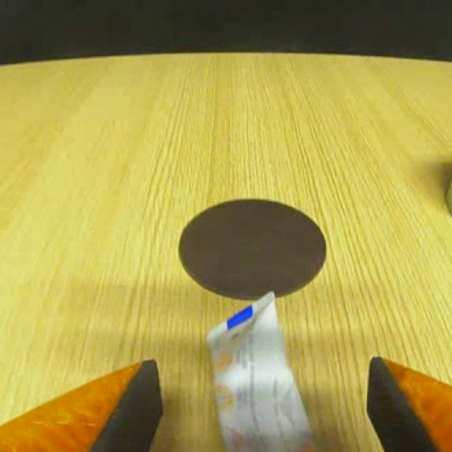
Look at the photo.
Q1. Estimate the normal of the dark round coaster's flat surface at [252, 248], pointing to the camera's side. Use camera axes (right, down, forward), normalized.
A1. [-0.01, -0.72, -0.70]

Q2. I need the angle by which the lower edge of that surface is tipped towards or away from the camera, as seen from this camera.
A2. 42 degrees towards the camera

